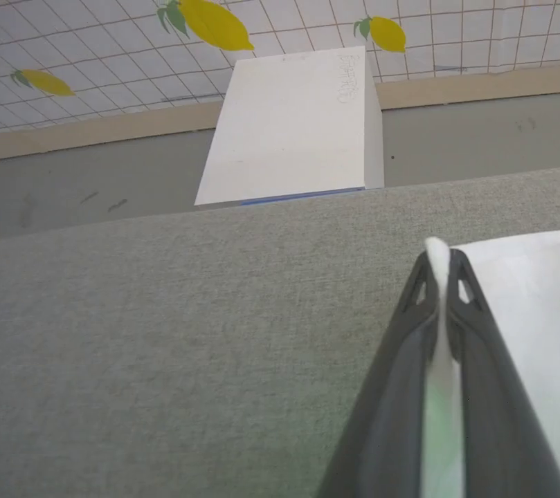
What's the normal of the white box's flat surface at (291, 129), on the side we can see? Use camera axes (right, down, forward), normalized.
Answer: (-0.42, -0.41, -0.81)
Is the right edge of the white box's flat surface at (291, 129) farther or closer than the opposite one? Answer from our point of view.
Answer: Closer
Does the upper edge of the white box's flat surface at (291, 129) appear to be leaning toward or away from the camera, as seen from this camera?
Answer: Away
